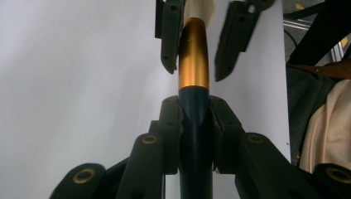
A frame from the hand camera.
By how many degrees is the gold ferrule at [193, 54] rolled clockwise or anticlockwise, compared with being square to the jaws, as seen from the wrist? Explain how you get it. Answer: Ends: upper [193, 17]; lower [193, 88]
Axis, lower to upper (right, down, forward): [0.04, -0.94, 0.33]
Fingers: [0.00, -0.30, 0.95]
Result: 3° clockwise
